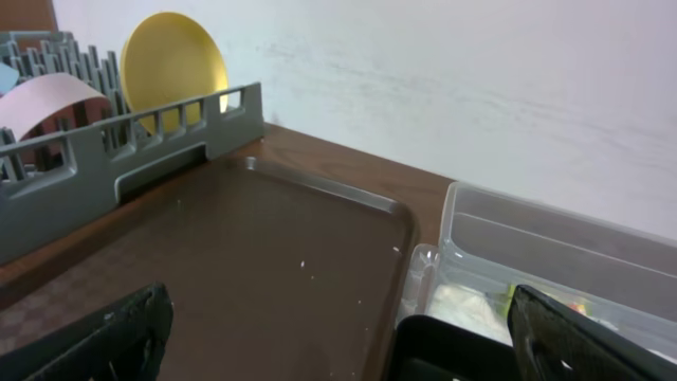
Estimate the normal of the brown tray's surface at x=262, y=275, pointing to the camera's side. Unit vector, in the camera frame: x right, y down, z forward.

x=0.16, y=-0.86, z=-0.49

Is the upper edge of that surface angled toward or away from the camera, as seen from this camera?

away

